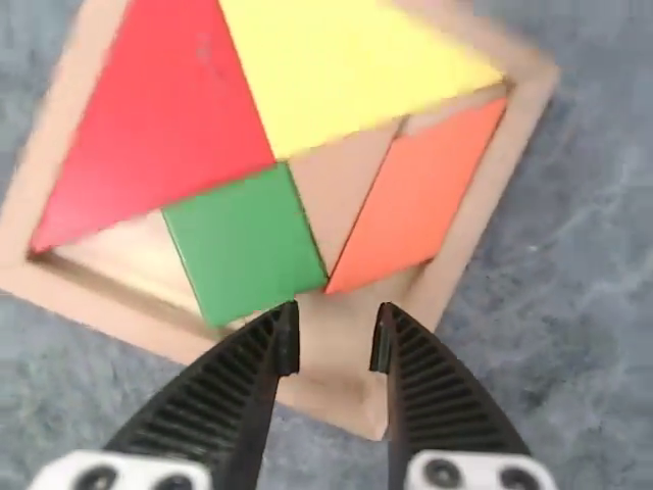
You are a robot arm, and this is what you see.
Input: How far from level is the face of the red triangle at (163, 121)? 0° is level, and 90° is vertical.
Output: 1°
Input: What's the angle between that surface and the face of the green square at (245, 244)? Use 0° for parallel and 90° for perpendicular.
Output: 1°
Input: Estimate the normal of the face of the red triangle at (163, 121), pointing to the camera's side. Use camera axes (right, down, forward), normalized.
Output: x=0.11, y=0.12, z=-0.99
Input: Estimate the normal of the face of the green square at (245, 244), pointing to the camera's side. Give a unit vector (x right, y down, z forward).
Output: x=0.10, y=0.11, z=-0.99
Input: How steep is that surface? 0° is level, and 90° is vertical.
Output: 0°
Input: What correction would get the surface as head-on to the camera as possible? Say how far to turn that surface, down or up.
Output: turn it up by 6°
